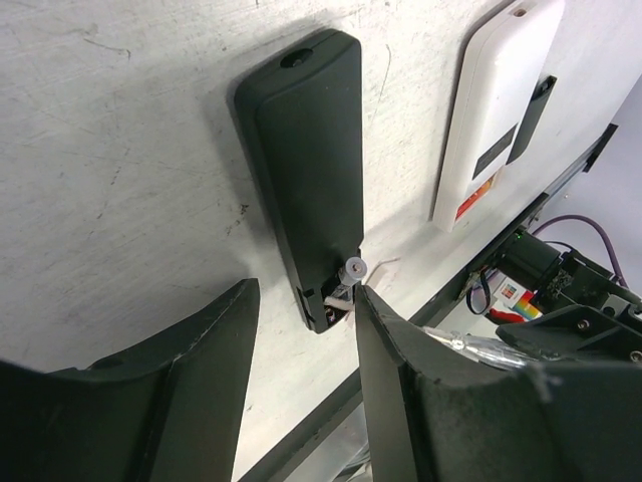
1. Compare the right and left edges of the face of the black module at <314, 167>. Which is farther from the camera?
the right edge
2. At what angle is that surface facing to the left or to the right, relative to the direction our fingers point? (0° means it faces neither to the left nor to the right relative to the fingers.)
43 deg to the right
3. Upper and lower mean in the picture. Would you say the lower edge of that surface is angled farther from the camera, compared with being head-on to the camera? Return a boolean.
true
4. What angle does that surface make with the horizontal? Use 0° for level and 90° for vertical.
1 deg
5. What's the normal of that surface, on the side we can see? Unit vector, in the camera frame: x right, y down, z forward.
[0.67, 0.57, -0.48]
